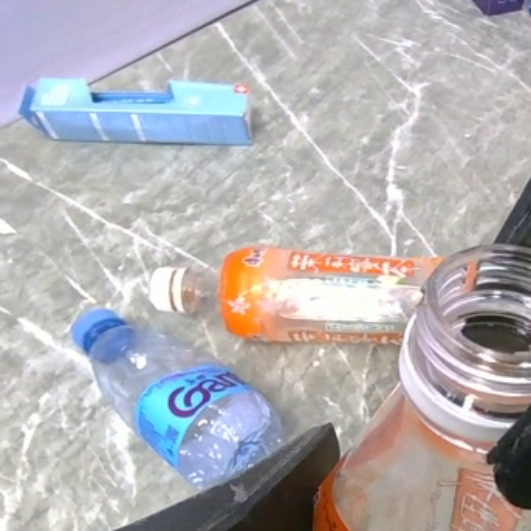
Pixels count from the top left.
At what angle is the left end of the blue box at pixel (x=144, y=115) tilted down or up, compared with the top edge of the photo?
up by 1°
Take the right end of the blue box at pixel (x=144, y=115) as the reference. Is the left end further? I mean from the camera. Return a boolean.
true
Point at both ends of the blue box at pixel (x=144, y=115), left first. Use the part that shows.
(x=20, y=113) and (x=251, y=116)
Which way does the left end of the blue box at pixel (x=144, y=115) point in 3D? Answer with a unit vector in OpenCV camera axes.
[-0.99, 0.06, 0.16]
